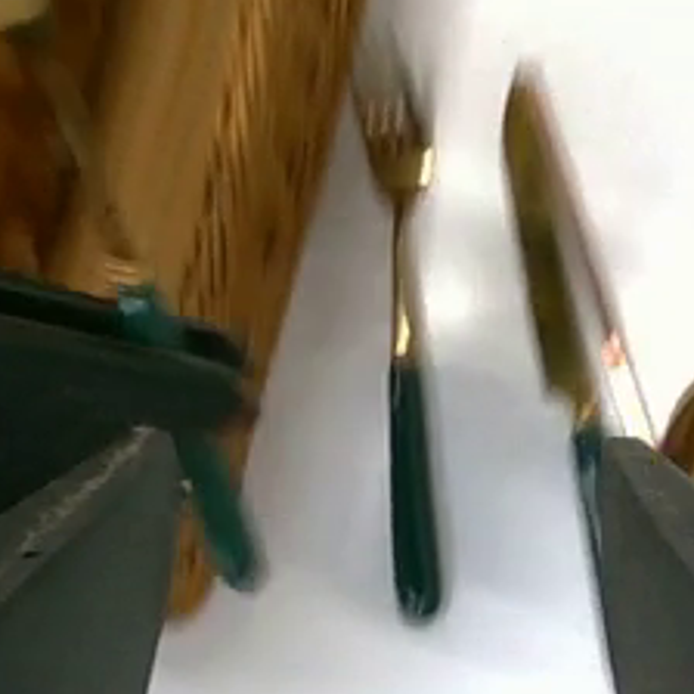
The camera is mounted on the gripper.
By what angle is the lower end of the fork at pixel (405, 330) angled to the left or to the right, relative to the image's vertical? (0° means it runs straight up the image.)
3° to the right
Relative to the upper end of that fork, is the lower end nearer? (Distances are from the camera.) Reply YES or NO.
YES
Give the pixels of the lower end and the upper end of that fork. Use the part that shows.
(418, 621) and (393, 41)
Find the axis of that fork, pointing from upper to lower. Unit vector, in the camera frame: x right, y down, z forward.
(0.03, 0.98, -0.18)
